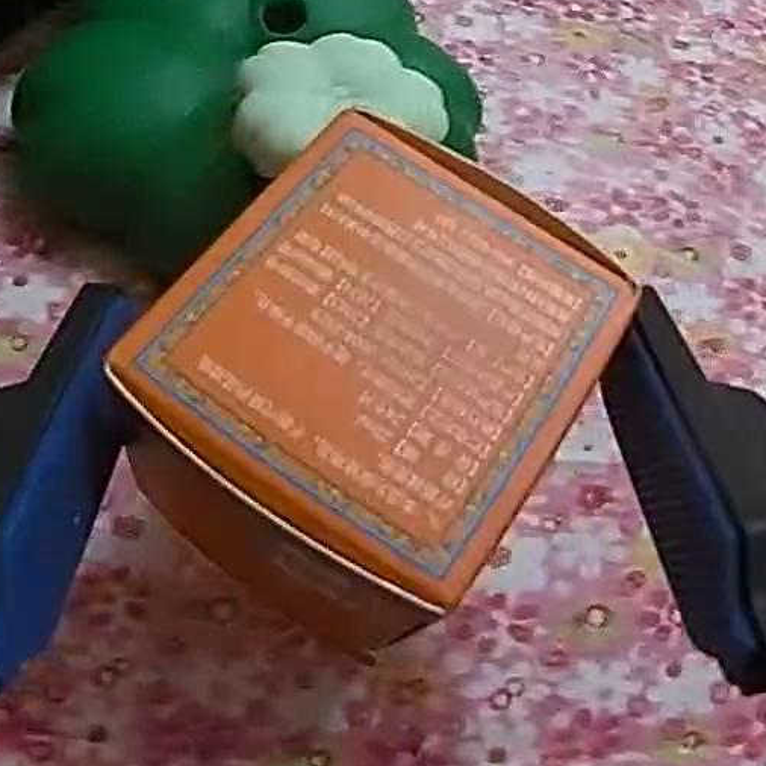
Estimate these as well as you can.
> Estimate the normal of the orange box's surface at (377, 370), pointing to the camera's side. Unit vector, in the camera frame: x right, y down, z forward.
[0.16, -0.36, -0.92]
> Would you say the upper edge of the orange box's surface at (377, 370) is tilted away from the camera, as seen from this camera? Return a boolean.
true
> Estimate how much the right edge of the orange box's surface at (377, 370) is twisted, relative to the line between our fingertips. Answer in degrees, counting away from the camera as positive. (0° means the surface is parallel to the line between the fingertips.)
8
